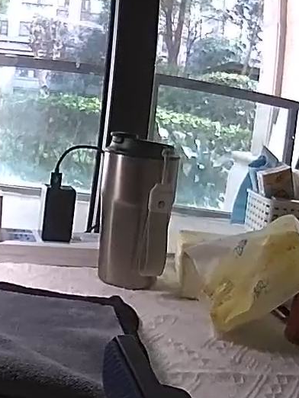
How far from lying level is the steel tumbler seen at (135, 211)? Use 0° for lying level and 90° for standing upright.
85°.
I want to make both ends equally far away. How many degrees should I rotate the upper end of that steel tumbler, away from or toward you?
Turn it away from me by 8°.
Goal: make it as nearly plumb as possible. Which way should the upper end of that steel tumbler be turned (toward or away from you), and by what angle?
Turn it toward me by 4°.
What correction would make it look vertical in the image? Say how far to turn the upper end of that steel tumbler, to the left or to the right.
Turn it left by 6°.
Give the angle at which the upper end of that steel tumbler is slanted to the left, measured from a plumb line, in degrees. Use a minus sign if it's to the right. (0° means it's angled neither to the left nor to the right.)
2
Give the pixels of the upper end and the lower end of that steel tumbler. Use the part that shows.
(142, 134) and (125, 289)
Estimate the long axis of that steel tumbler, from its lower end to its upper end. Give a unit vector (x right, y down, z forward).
x=0.11, y=-0.99, z=-0.10
